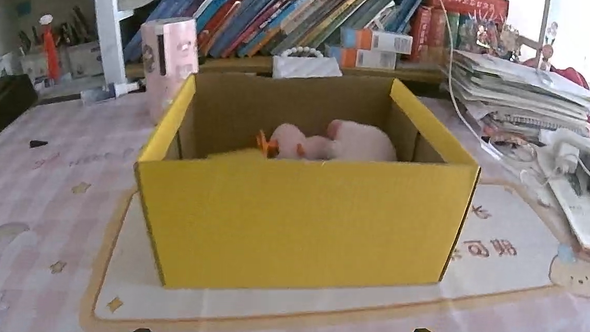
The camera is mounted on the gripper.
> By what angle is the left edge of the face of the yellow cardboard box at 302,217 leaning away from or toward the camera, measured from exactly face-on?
6° toward the camera.
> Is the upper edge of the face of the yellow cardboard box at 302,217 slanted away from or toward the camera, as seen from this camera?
Toward the camera.
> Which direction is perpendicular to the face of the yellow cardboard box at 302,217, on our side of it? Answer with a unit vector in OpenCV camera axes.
(0.07, 0.49, -0.87)
